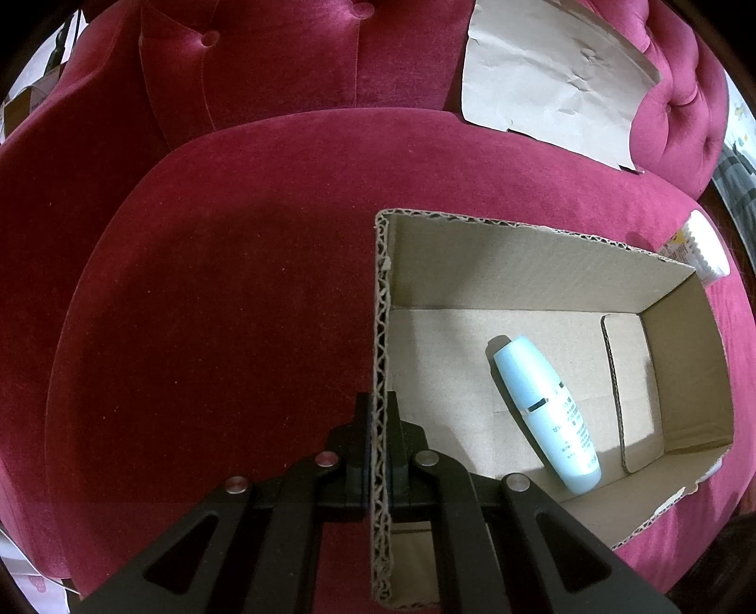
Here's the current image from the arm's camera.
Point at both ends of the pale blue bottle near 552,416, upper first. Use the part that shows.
508,343 and 588,491
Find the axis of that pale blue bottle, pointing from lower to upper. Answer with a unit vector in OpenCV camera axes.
[-0.47, -0.79, 0.40]
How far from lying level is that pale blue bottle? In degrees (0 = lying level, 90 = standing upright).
1 deg.
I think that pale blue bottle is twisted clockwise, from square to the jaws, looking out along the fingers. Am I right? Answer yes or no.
No.
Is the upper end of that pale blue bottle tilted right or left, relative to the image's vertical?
Left.
